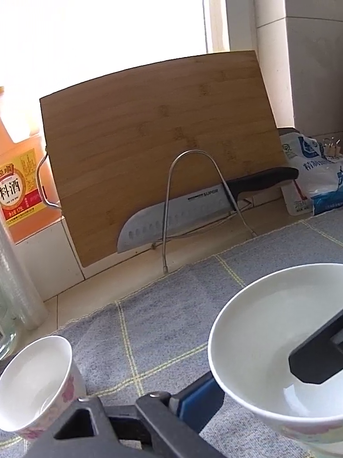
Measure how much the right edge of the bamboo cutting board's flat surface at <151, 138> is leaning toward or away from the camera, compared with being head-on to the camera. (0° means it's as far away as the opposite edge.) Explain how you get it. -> Normal (right, down, forward): (0.22, -0.04, -0.97)
Result: 10° away
